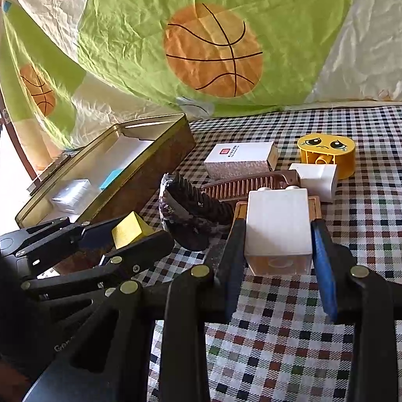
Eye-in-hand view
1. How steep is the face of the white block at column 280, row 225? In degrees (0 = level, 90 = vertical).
15 degrees
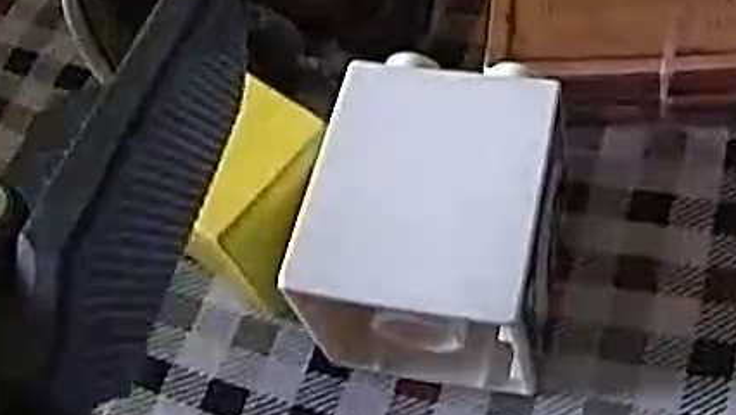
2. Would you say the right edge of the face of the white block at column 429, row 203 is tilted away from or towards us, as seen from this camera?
towards
